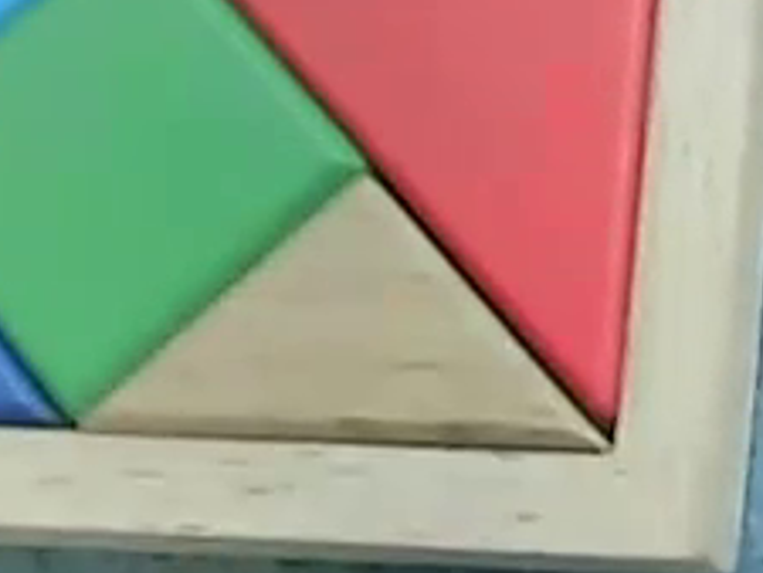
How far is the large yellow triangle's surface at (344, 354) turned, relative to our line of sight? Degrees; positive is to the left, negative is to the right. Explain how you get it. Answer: Normal (right, down, forward): (-0.46, -0.31, -0.83)
Result: 30
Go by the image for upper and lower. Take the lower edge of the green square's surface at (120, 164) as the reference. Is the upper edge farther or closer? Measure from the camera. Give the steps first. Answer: Normal (right, down, forward): (-0.46, -0.31, -0.83)
Result: Farther
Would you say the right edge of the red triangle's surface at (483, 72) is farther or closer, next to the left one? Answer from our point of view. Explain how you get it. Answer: Normal (right, down, forward): (-0.44, -0.32, -0.84)
Result: Closer
